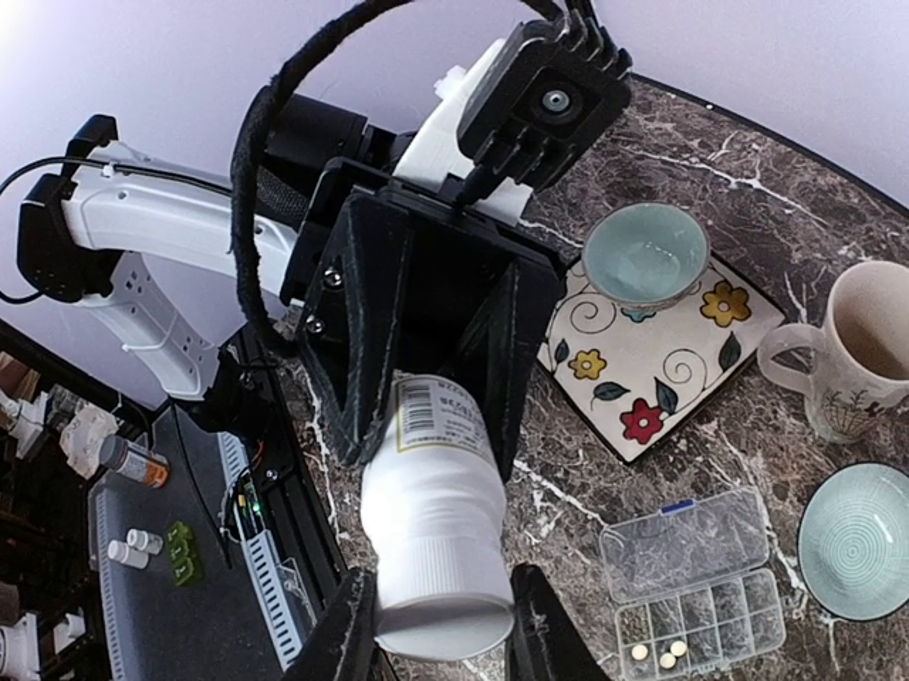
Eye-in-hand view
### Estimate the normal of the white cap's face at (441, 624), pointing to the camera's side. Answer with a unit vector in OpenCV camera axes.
(0.09, 0.45, -0.89)

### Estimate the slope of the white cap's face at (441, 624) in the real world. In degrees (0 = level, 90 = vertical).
65 deg

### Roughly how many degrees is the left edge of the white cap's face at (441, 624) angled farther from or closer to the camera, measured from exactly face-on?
7 deg closer

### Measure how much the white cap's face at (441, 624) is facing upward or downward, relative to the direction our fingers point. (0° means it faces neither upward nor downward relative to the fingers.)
1 deg down

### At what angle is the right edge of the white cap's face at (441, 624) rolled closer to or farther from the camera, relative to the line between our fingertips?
4 deg farther

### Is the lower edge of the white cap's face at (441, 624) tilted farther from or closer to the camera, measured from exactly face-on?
farther

